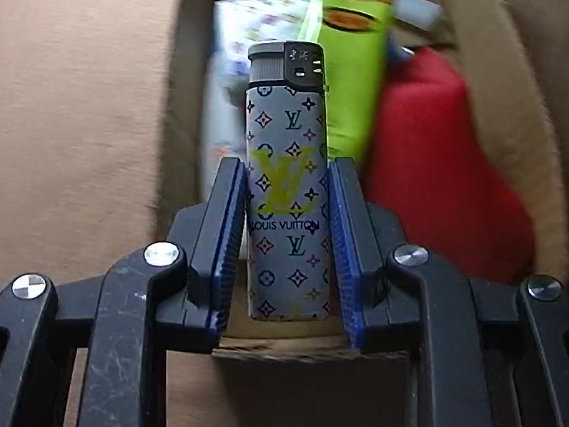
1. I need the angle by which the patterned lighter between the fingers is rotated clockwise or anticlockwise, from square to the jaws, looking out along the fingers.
0 degrees
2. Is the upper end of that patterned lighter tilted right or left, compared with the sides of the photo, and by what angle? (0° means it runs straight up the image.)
0 degrees
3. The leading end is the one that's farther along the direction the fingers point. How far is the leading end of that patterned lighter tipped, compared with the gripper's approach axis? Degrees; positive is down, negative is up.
-49
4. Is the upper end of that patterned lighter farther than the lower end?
Yep
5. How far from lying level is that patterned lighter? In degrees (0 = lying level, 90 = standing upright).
9 degrees
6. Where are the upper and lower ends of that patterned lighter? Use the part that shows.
287,41 and 289,319
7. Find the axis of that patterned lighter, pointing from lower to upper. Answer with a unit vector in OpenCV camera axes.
[0.00, -0.99, 0.11]
